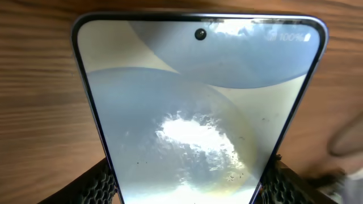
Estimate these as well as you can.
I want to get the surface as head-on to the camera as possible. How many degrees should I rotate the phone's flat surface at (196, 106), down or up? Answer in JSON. {"turn": "up", "degrees": 33}
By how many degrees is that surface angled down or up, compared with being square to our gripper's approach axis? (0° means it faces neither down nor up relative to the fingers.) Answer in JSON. {"direction": "down", "degrees": 5}
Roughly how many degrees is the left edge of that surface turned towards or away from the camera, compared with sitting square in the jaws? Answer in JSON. {"direction": "towards", "degrees": 1}
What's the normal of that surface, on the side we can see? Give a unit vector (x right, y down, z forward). (0.01, 0.52, -0.86)
